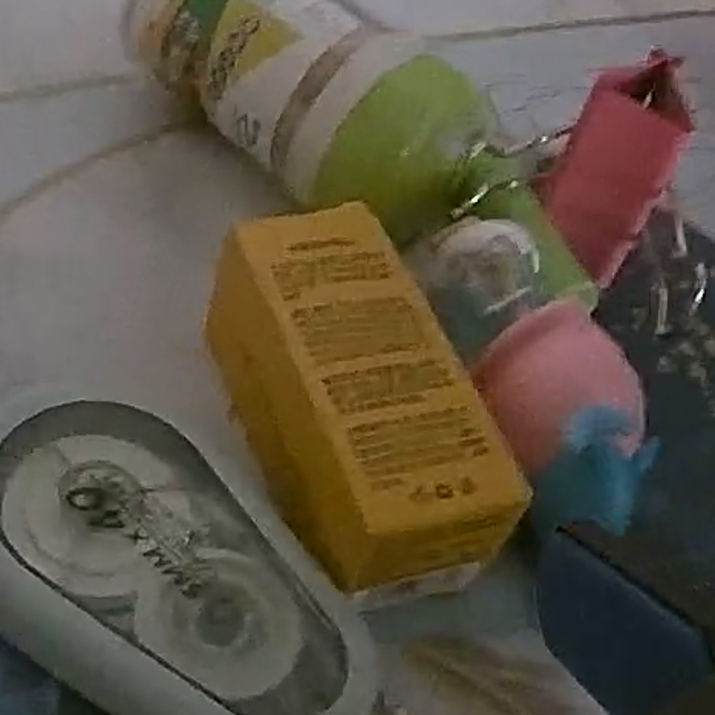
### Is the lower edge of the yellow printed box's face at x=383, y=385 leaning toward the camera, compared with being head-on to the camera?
yes

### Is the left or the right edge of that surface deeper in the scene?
right

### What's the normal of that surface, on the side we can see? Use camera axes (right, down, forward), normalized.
[0.23, -0.63, -0.75]

